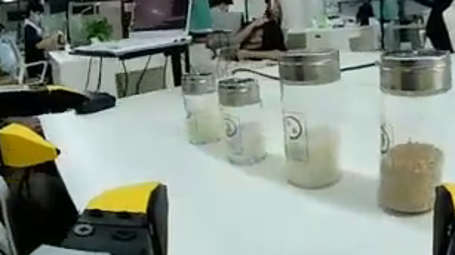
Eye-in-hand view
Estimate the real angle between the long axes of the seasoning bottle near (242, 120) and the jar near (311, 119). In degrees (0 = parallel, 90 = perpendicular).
5 degrees.

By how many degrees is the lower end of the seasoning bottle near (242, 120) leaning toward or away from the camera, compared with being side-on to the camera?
Away by 13 degrees.

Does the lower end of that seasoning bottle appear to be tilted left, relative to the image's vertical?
No.

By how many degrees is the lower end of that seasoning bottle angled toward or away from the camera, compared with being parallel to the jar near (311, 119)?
Toward by 2 degrees.

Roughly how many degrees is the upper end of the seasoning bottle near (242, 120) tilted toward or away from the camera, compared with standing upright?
Away by 4 degrees.

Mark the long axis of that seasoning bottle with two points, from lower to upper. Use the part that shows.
(249, 163) and (236, 77)

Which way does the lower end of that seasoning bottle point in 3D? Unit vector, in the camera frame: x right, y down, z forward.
(0.14, 0.96, 0.24)

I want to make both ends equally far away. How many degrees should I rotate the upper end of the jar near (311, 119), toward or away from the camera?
Turn it away from the camera by 16 degrees.

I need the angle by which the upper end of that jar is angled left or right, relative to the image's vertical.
Left by 1 degree.

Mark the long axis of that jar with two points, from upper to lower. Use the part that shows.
(309, 51) and (312, 187)

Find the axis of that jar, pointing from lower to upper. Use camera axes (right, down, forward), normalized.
(-0.07, -0.96, -0.28)

